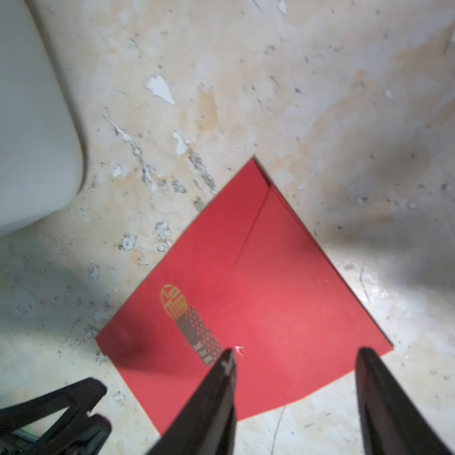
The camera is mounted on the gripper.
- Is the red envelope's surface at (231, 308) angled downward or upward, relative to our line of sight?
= down
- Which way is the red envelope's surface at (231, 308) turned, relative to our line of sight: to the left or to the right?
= left
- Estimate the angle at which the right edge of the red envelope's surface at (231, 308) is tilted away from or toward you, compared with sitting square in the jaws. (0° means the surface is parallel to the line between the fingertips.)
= toward by 22 degrees
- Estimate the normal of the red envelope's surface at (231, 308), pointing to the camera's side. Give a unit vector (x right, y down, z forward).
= x=-0.57, y=0.29, z=-0.77
